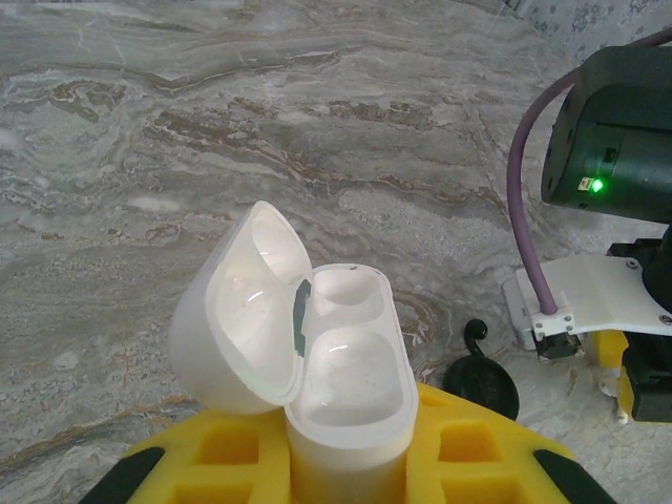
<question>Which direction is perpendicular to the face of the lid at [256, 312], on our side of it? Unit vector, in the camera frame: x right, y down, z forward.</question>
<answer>[0.78, -0.48, -0.40]</answer>
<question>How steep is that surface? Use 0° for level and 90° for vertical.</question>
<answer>37°</answer>
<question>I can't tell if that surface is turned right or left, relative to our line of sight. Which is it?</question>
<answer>right</answer>
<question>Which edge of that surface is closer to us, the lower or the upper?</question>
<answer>lower</answer>
